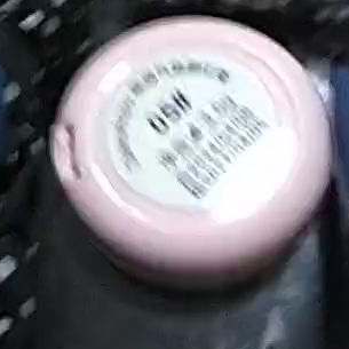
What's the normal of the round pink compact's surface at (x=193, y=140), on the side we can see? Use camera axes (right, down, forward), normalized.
[0.00, -0.31, -0.95]
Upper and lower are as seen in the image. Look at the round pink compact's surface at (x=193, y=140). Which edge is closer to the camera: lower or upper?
the lower edge
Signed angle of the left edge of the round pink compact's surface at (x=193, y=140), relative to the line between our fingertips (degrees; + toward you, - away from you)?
0
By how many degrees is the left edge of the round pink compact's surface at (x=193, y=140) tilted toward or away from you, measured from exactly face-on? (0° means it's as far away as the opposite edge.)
2 degrees toward me
